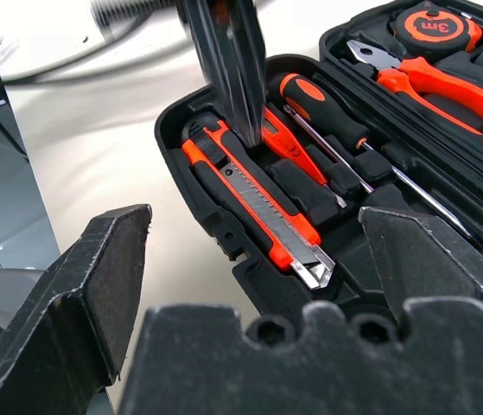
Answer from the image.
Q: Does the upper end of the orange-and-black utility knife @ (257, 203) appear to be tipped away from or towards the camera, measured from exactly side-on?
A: Away
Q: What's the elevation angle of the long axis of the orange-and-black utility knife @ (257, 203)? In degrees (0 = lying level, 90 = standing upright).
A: 4°
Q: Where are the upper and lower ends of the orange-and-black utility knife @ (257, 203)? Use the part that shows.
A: (189, 122) and (326, 285)
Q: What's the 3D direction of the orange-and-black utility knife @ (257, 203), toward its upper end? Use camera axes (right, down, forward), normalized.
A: x=-0.54, y=-0.68, z=0.49
